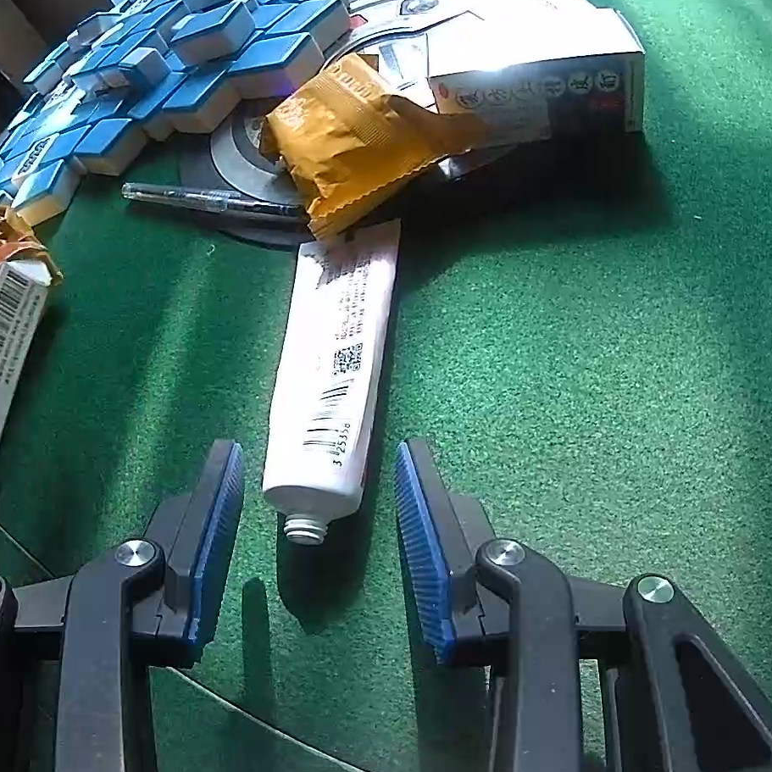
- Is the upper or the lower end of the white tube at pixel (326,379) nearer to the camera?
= Lower.
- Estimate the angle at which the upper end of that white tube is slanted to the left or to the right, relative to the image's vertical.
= 8 deg right.
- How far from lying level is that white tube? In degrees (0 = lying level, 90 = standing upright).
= 8 deg.
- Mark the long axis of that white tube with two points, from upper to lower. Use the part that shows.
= (348,213) and (302,544)
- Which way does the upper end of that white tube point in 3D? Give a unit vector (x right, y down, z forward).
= x=0.05, y=-0.84, z=0.54
